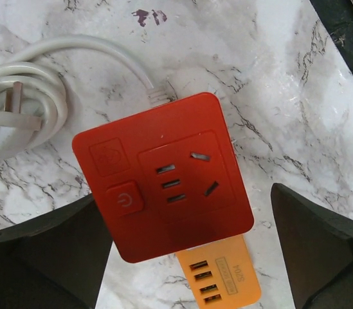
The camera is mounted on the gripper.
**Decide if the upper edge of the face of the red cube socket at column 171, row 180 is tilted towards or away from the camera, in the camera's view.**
towards

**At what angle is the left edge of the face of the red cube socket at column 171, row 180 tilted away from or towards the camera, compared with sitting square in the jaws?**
1 degree towards

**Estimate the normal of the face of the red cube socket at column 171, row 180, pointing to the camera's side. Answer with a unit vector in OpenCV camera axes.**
(-0.11, 0.23, -0.97)

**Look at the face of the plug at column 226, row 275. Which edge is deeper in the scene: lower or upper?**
lower

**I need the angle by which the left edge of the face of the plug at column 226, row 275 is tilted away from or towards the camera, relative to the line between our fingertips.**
0 degrees

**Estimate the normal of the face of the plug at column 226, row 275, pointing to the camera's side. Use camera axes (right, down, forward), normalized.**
(-0.12, 0.25, -0.96)

